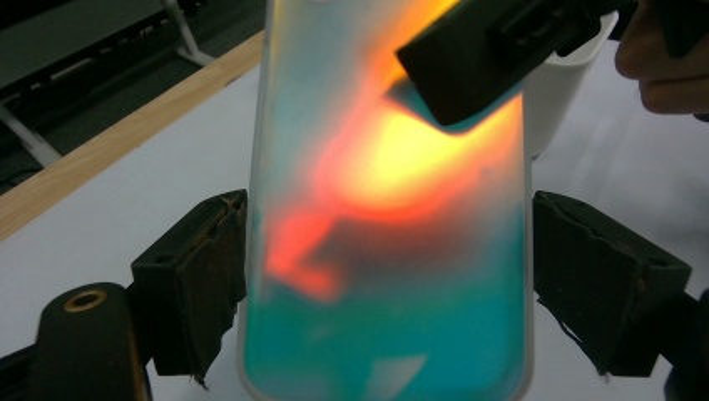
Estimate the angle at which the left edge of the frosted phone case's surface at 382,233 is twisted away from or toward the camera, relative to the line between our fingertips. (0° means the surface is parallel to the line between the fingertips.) 2 deg away.
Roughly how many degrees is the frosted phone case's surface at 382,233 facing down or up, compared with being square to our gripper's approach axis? 23 deg up.
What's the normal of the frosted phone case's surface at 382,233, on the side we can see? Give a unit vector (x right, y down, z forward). [-0.03, -0.10, -0.99]
